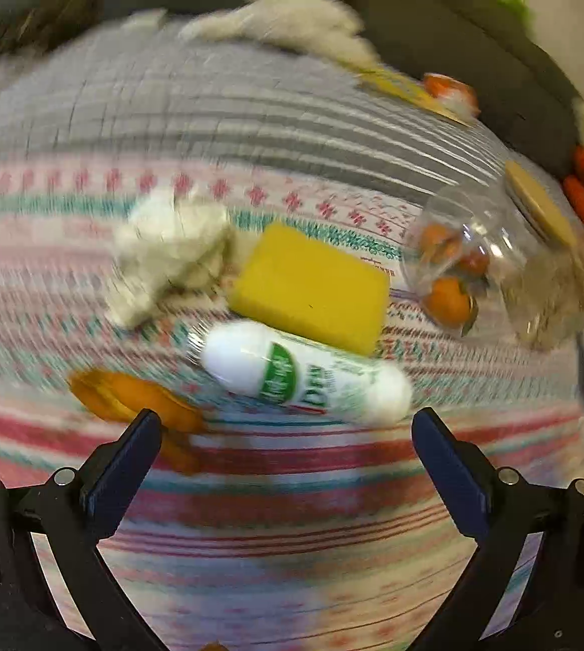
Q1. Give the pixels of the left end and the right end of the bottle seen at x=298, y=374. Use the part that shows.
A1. x=188, y=339 and x=410, y=405

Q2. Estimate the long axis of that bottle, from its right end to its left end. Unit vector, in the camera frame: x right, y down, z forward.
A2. [-0.95, -0.30, -0.03]

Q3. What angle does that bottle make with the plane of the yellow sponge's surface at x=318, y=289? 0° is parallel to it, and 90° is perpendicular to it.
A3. 5 deg

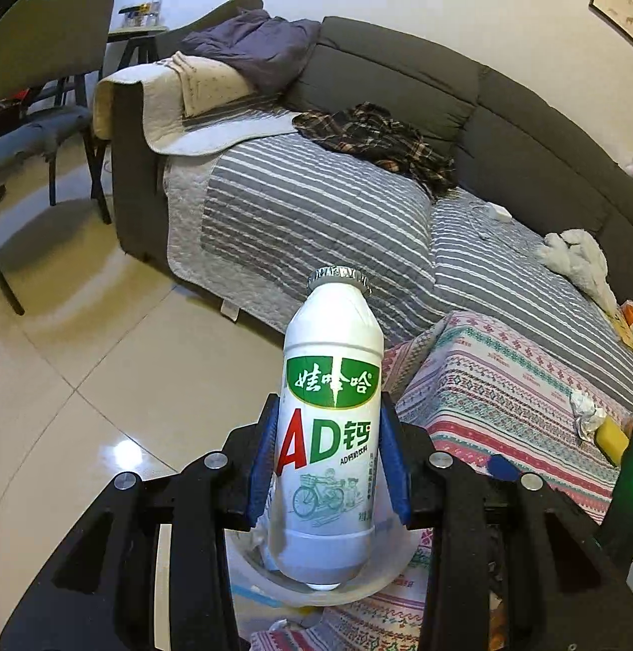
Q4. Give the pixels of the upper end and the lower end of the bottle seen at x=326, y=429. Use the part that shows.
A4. x=341, y=266 and x=311, y=588

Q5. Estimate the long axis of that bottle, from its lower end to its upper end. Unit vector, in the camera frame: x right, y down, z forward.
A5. [0.10, -0.96, 0.27]

